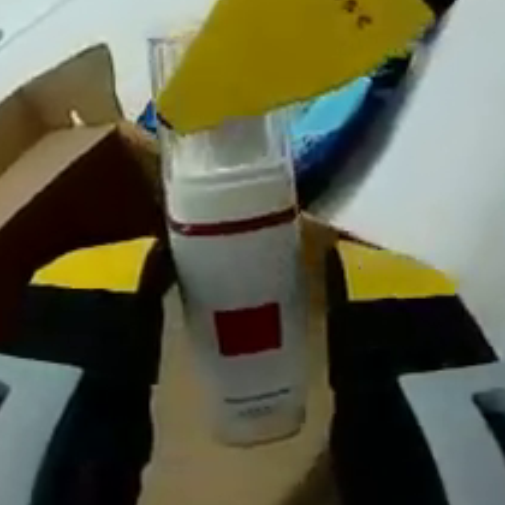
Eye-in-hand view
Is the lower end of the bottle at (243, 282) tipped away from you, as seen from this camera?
Yes.

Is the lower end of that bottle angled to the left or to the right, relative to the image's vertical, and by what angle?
8 degrees right.

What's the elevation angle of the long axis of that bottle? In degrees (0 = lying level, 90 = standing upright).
59 degrees.

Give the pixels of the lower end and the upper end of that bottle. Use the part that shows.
(266, 442) and (222, 118)

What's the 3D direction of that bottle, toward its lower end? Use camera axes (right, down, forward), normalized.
(0.10, 0.86, 0.50)

